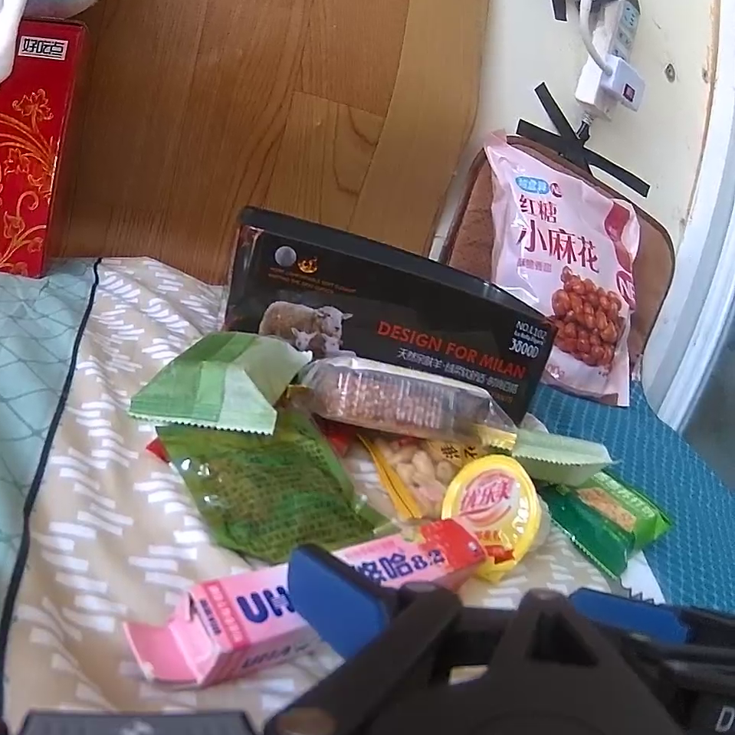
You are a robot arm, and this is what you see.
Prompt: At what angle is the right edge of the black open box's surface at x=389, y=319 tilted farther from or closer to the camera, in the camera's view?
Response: 16 degrees farther

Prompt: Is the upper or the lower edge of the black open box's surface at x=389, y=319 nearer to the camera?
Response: upper

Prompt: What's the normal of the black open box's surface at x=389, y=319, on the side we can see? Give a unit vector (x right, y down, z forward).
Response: (0.22, 0.34, -0.92)

